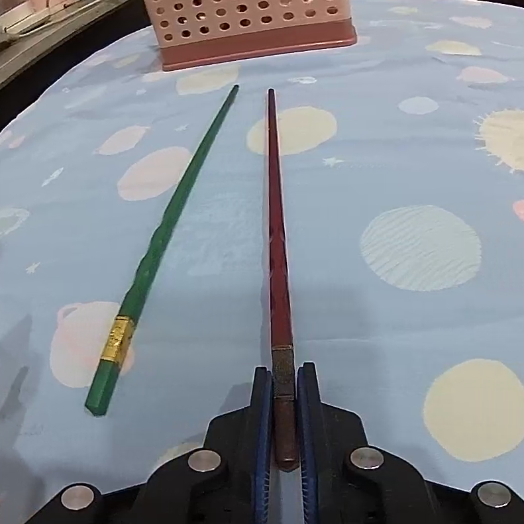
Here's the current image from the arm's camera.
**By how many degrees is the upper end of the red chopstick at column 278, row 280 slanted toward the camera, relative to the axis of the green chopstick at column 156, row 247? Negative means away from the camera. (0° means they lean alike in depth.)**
-4

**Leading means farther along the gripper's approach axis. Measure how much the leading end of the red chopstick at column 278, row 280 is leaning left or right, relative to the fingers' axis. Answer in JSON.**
{"direction": "left", "degrees": 3}

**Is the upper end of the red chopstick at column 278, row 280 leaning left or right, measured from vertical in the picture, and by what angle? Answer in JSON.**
{"direction": "left", "degrees": 3}

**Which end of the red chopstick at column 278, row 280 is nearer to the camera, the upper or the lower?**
Lower

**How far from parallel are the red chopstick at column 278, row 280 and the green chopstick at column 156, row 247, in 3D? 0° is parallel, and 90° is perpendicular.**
11°

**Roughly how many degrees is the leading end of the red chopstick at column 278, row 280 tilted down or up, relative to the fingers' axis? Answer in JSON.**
{"direction": "up", "degrees": 34}

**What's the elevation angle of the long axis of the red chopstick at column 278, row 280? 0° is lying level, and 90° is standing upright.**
2°

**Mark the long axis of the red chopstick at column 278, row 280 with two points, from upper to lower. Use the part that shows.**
column 270, row 89 and column 288, row 471

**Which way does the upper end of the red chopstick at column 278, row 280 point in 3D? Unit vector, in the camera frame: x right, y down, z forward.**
[-0.01, -0.72, 0.70]

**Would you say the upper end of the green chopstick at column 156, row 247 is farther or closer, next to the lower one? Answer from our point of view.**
Farther

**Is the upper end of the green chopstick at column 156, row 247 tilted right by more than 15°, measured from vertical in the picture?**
Yep

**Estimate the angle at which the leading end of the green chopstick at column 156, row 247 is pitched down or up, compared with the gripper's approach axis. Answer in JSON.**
{"direction": "up", "degrees": 37}

